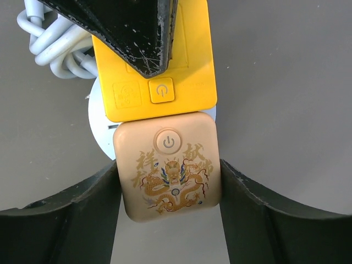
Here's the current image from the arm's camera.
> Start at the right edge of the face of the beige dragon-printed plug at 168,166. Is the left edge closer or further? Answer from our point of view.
closer
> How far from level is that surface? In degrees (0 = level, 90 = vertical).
1 degree
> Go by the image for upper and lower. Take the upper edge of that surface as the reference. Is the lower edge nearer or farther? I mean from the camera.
farther
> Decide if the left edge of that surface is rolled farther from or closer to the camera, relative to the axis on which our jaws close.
closer
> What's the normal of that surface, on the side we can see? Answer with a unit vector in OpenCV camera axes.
[0.17, 0.12, -0.98]
